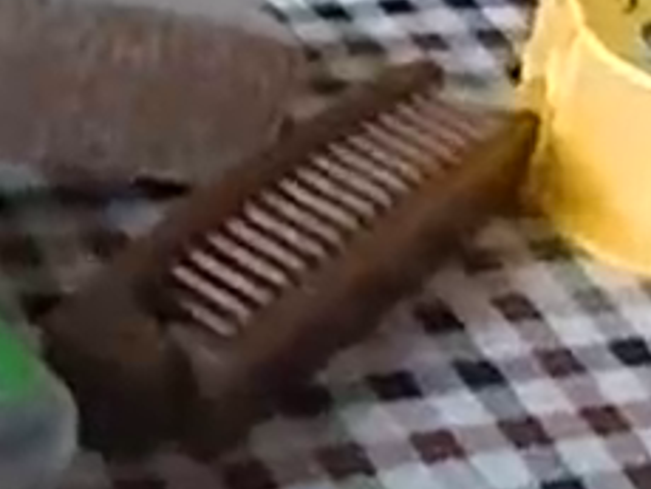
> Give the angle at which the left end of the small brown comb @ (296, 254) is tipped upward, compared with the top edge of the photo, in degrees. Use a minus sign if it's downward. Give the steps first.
Ends: left (86, 424); right (503, 82)
Result: -39
